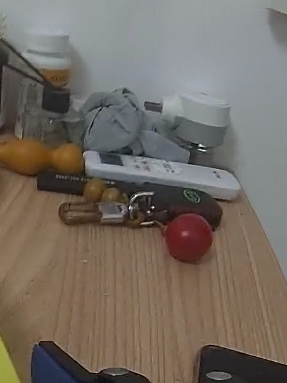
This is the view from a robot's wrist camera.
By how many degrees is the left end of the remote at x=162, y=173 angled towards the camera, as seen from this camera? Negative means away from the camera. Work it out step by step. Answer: Ends: left x=81, y=163; right x=241, y=185
Axis, right to left (right, down, forward): x=-0.94, y=-0.10, z=-0.33
Result: 22
